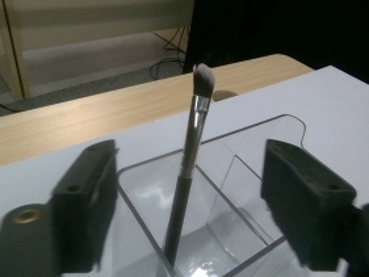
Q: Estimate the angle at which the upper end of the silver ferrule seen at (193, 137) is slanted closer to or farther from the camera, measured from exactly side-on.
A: Closer by 5°.
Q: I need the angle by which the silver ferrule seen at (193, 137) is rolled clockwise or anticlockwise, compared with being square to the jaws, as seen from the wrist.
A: Clockwise by 11°.
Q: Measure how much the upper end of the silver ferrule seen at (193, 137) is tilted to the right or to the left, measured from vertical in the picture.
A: Right by 12°.
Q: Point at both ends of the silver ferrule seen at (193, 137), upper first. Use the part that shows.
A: (201, 96) and (185, 177)
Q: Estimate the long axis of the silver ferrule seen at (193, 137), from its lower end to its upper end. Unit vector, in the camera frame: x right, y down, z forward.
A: x=0.20, y=-0.98, z=-0.09
